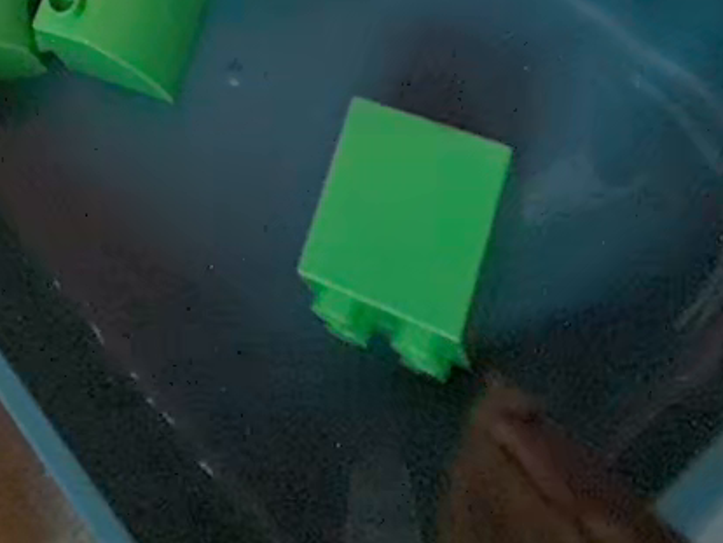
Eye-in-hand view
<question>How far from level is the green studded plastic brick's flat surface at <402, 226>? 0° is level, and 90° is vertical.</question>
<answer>1°.</answer>
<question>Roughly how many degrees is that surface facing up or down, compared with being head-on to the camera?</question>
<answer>Up by 16°.</answer>
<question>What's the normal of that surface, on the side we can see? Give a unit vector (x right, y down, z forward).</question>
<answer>[-0.12, -0.24, -0.96]</answer>
